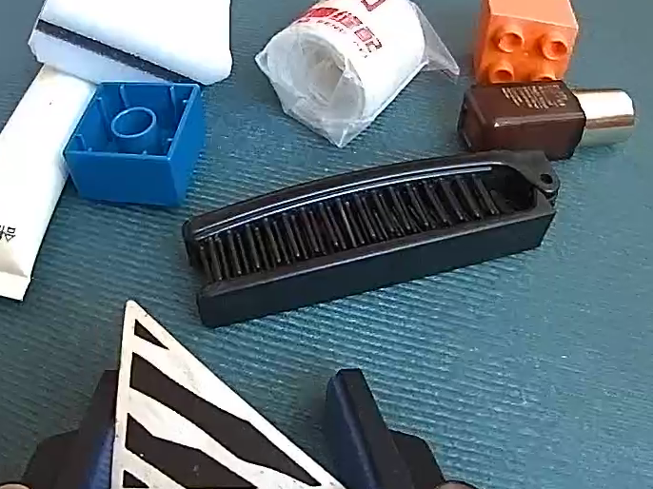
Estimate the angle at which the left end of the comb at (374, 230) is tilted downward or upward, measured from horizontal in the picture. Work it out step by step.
Ends: left (190, 276); right (557, 182)
Result: 14 degrees downward.
